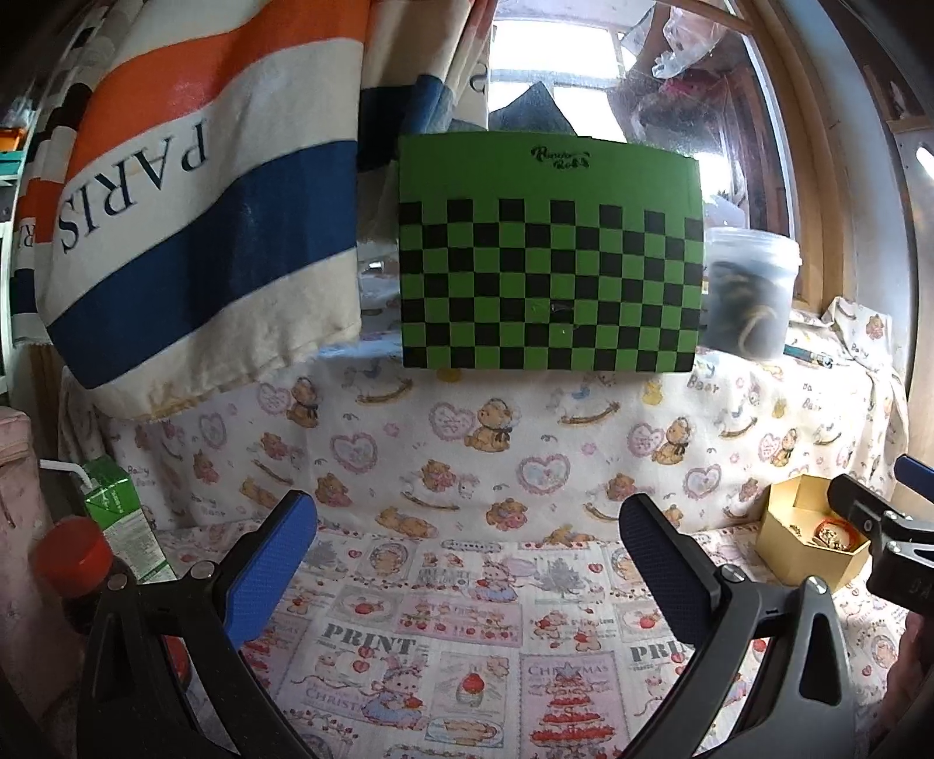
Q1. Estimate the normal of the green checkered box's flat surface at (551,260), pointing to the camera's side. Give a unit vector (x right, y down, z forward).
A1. x=-0.07, y=0.32, z=-0.95

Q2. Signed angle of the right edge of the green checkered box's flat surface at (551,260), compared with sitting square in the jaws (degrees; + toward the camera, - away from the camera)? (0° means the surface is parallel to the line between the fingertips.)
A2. 5

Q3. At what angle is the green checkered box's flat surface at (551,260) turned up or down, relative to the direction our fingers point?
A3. 5° down

